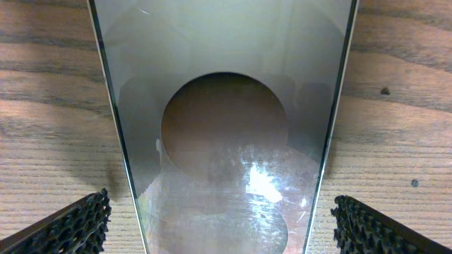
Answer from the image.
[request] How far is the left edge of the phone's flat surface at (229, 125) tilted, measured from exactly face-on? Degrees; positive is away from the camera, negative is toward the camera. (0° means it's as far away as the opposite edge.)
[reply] -3
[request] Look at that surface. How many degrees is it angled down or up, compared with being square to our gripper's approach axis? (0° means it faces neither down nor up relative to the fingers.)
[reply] Up by 3°.
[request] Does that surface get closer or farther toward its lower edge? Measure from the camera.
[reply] Farther.
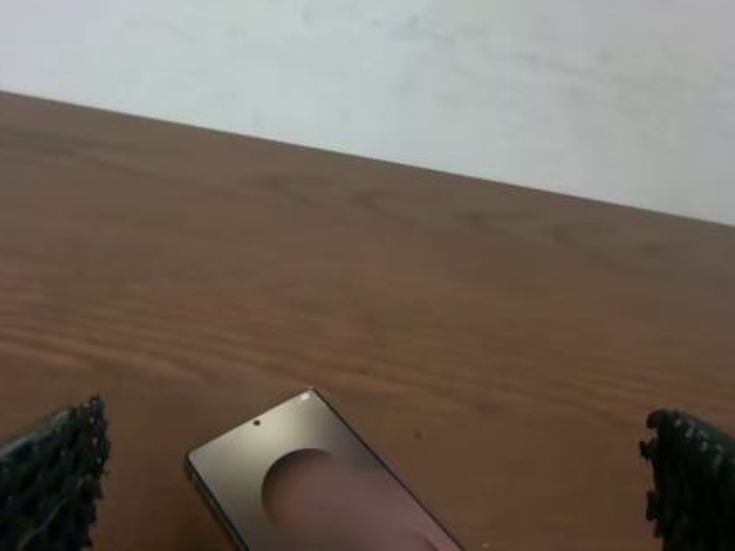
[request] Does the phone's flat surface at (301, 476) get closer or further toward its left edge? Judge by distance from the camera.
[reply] Closer.
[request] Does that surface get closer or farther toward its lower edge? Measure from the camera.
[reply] Closer.
